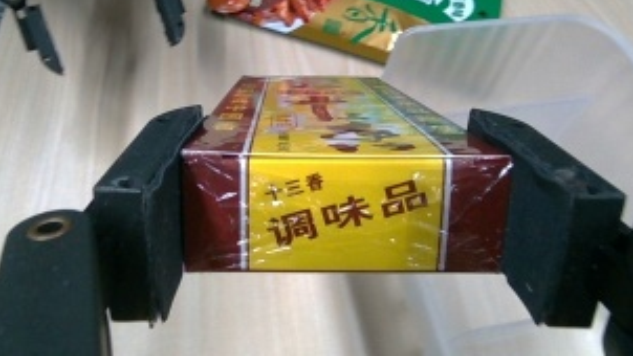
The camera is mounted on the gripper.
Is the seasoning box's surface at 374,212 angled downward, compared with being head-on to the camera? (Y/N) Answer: Y
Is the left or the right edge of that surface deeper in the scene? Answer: The right edge
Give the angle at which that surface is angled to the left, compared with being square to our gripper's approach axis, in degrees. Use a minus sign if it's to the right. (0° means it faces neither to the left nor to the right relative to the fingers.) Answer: -2
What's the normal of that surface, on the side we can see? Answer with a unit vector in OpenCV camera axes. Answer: x=0.11, y=0.35, z=-0.93
